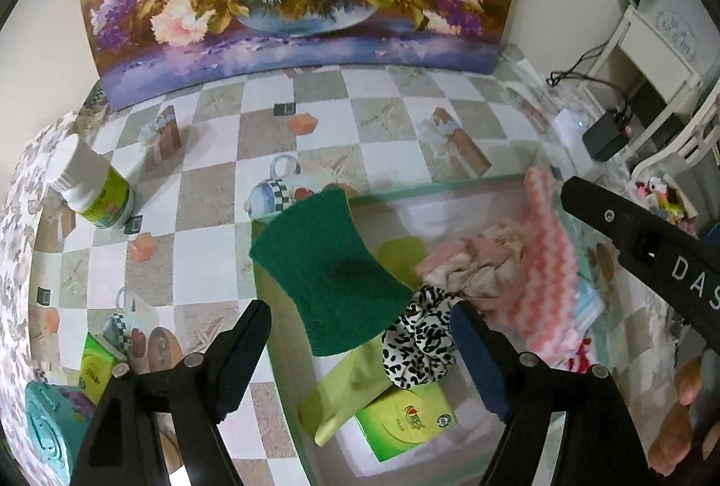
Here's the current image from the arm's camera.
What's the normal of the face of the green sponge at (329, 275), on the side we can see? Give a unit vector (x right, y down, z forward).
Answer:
[-0.03, -0.03, -1.00]
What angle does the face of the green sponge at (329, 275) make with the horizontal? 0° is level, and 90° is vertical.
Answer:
19°.
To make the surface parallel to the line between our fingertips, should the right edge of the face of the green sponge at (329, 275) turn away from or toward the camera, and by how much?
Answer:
Turn it away from the camera by 3°.
